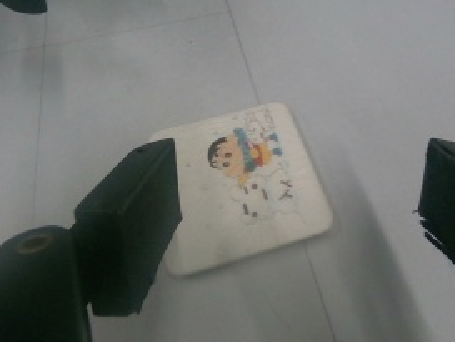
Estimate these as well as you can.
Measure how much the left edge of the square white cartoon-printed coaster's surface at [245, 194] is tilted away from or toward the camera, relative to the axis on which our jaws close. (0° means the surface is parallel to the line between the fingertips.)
3 degrees away from the camera
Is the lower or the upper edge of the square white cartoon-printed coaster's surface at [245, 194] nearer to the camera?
the lower edge
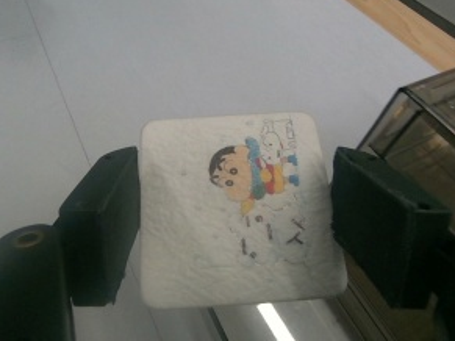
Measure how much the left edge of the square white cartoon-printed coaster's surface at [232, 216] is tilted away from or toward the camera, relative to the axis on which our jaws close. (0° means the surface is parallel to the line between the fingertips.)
3 degrees away from the camera
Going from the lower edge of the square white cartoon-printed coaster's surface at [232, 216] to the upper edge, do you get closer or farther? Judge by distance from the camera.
farther
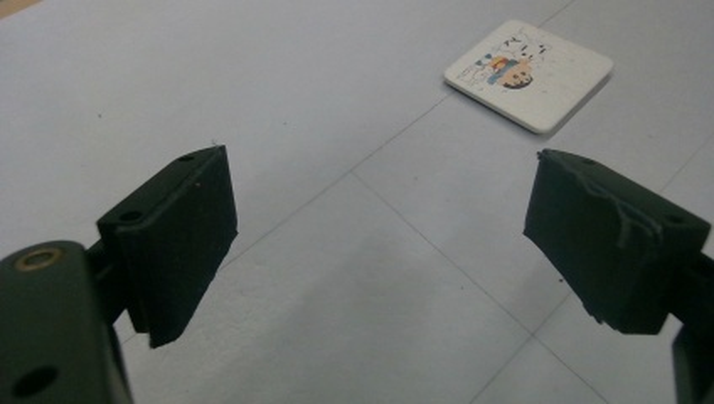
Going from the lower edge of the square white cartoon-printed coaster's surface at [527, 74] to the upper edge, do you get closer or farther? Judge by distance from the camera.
farther
